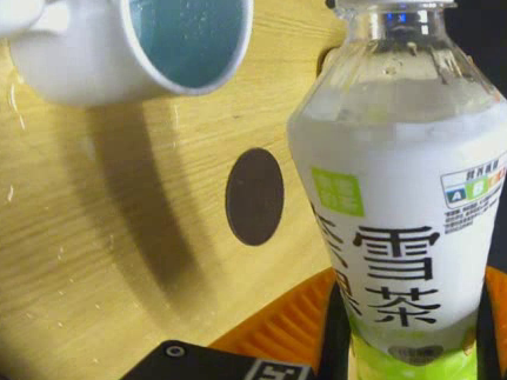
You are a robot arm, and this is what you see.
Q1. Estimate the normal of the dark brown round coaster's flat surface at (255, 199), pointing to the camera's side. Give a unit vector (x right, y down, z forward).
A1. x=0.84, y=0.03, z=-0.55

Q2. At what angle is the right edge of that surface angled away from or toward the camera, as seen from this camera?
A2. 57° away

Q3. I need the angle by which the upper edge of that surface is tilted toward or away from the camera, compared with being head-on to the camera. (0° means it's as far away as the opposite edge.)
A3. 4° toward

